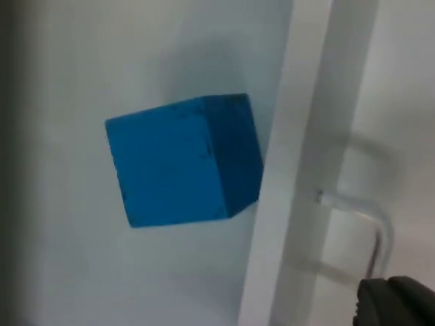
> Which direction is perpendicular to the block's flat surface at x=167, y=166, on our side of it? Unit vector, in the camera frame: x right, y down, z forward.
[-0.46, 0.13, -0.88]
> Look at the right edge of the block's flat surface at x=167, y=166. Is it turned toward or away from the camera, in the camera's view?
toward
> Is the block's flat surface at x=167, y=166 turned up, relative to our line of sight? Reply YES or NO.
NO
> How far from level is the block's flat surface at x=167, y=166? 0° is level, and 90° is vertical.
6 degrees
